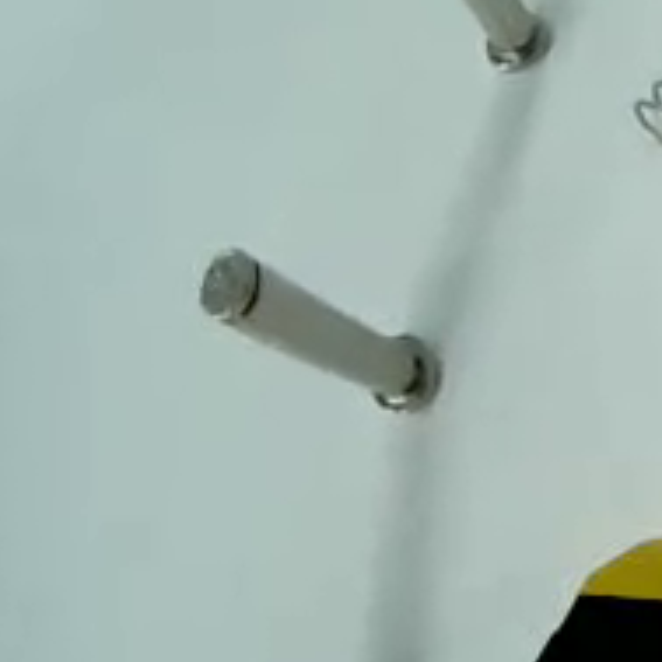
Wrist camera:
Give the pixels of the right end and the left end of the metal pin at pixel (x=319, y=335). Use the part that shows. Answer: (x=437, y=390) and (x=205, y=275)
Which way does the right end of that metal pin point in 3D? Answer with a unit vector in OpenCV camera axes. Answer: [0.59, 0.27, 0.77]
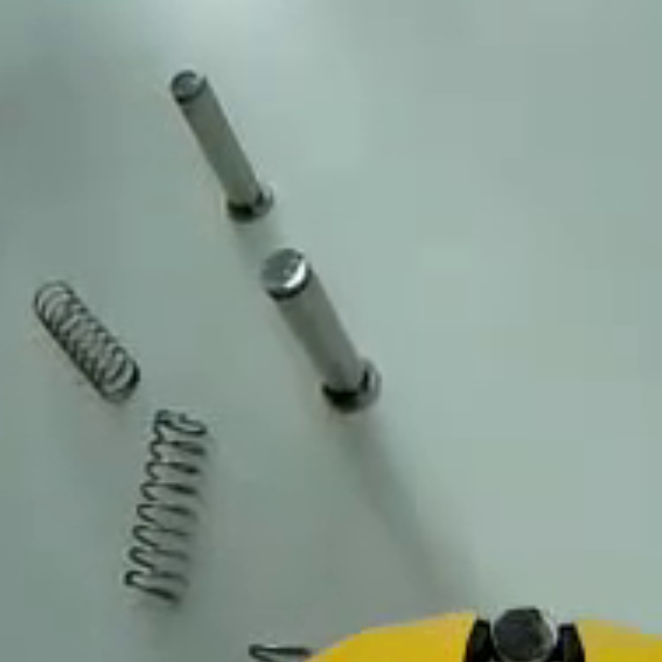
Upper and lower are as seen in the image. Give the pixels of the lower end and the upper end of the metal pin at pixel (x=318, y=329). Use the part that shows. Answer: (x=364, y=405) and (x=275, y=251)
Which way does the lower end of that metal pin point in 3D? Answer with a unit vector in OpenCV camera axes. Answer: [0.28, 0.49, 0.83]
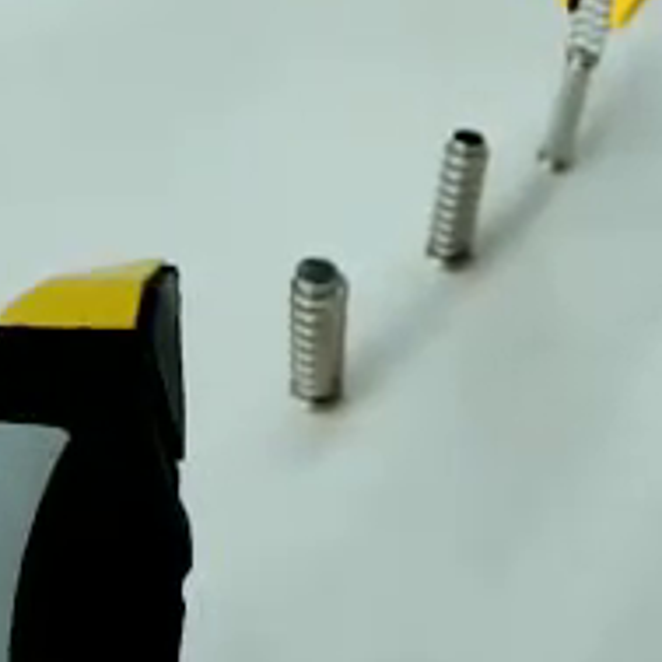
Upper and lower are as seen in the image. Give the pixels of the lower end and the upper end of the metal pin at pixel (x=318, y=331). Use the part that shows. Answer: (x=316, y=405) and (x=321, y=258)
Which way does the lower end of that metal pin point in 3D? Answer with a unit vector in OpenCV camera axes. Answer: [-0.05, 0.62, 0.78]
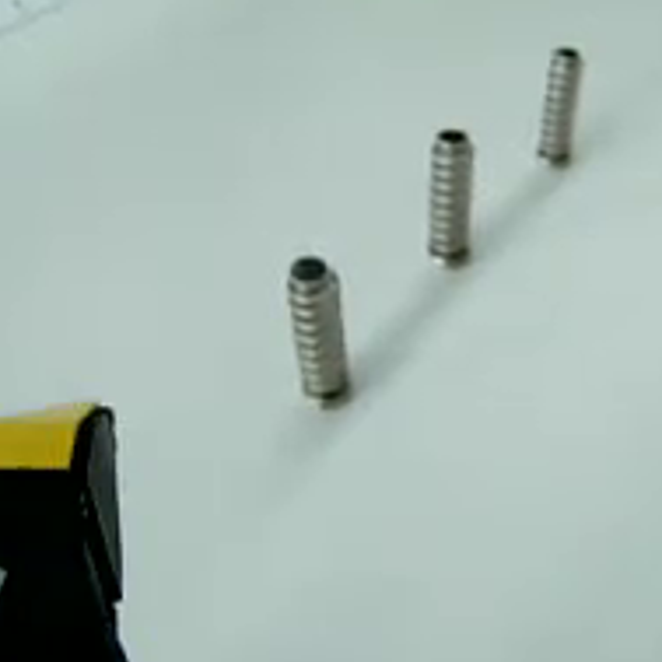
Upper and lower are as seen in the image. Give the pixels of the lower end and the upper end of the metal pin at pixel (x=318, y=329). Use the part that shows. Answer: (x=329, y=401) and (x=309, y=256)
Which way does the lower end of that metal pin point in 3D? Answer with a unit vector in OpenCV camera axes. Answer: [0.06, 0.65, 0.76]
